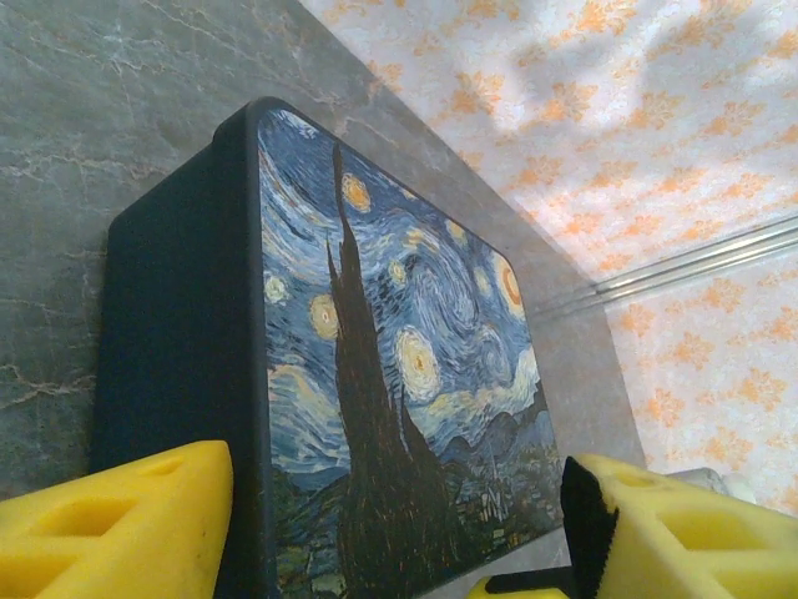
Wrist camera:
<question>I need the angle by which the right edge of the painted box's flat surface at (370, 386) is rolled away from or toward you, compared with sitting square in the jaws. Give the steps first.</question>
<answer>Normal (right, down, forward): (0.81, -0.29, -0.51)
Line between the fingertips: (1.00, -0.02, -0.01)
Result: 55 degrees away</answer>
